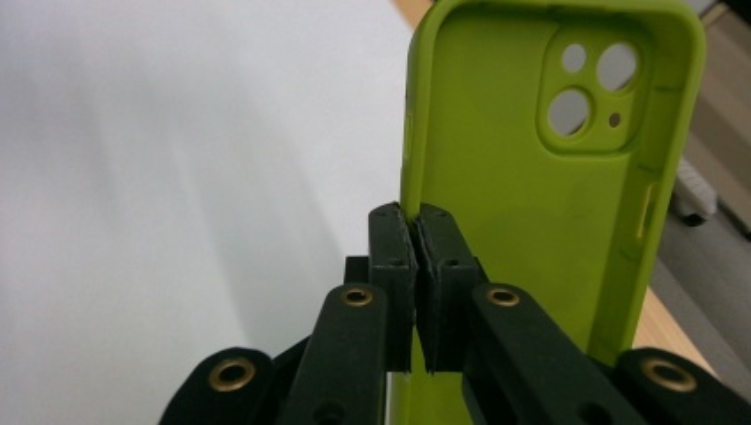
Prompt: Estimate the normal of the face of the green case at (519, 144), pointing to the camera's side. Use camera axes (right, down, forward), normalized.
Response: x=0.05, y=0.26, z=-0.96

